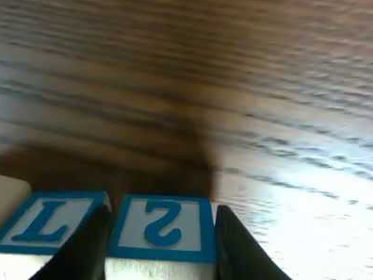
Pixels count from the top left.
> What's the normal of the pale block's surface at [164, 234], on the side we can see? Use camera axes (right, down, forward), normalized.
(0.00, -0.89, -0.45)
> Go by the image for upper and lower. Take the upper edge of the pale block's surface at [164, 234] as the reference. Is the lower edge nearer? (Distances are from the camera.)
yes
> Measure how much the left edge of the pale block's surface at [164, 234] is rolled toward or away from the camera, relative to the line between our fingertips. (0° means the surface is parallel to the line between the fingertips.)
2° away
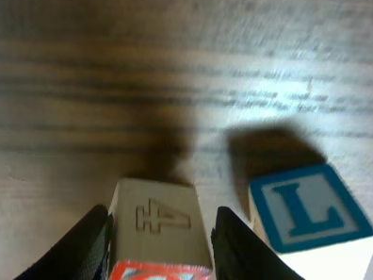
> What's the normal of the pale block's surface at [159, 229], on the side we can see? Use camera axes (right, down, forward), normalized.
(0.26, -0.77, -0.58)
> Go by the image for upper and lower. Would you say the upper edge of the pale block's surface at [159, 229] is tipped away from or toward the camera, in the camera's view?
away
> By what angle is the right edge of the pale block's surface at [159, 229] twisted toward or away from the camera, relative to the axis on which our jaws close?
12° away
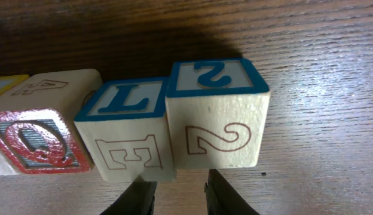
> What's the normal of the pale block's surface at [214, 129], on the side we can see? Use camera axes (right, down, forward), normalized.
(-0.01, 0.55, -0.84)
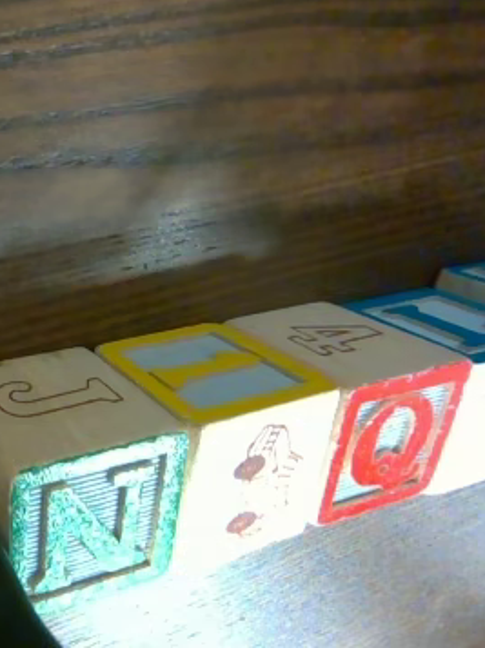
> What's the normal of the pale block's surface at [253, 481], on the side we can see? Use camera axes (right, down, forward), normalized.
(0.66, 0.34, -0.67)
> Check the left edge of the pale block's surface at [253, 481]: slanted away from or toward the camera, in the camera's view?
toward
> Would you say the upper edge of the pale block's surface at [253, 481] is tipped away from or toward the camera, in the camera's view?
toward
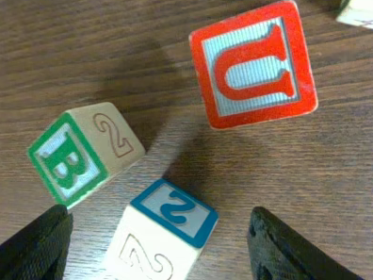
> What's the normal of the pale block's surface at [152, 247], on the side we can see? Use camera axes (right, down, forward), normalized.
(-0.30, 0.22, -0.93)
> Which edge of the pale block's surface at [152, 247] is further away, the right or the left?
left
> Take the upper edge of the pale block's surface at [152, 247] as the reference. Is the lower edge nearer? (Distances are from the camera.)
no
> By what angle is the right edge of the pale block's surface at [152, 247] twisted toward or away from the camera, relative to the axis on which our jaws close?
22° toward
